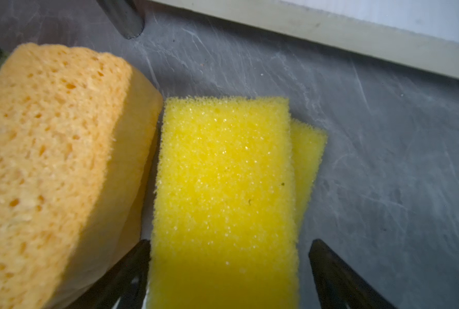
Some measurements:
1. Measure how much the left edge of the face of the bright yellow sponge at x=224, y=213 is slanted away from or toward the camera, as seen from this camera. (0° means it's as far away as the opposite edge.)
3 degrees away.
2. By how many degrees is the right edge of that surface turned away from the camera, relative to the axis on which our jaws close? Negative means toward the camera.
0
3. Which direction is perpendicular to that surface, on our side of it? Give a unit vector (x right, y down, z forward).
(-0.02, -0.20, -0.98)
